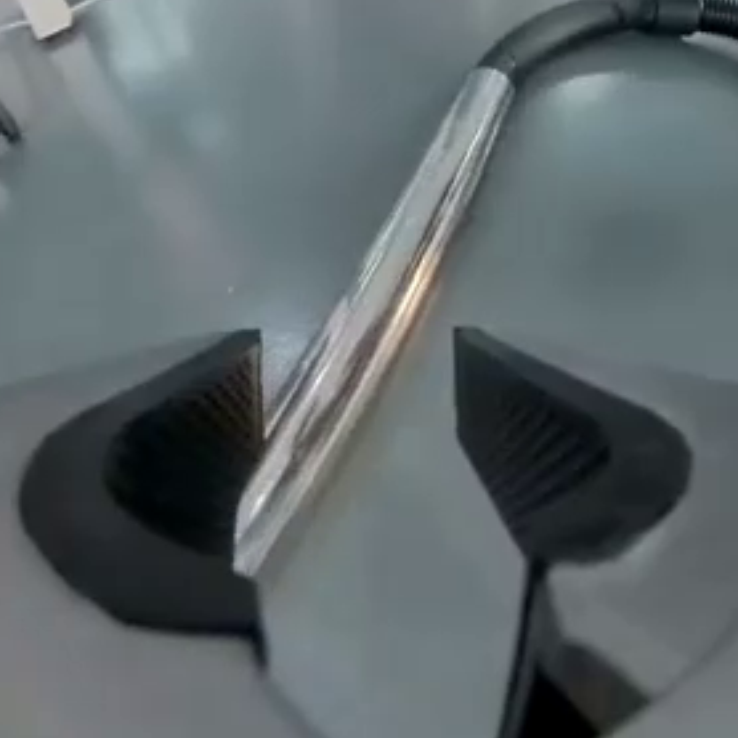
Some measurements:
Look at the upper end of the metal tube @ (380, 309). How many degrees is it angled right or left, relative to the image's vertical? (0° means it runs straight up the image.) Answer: 28 degrees right
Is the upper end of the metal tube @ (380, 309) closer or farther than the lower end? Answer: Farther
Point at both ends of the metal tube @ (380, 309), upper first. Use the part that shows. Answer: (495, 70) and (228, 565)
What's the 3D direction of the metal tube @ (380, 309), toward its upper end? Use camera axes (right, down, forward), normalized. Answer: (0.47, -0.88, 0.13)
